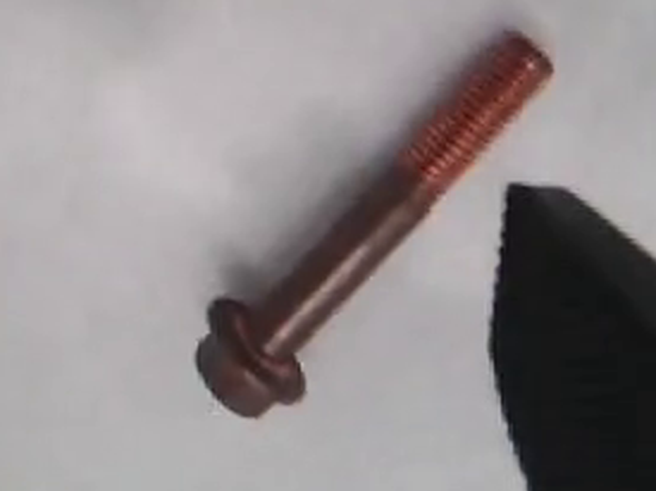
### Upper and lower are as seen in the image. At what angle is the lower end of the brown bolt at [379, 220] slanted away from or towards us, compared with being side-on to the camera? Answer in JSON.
{"direction": "away", "degrees": 17}

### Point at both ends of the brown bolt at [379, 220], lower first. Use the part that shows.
[218, 399] and [536, 47]

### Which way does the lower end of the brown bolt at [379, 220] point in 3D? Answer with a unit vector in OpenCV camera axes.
[-0.64, 0.70, 0.32]

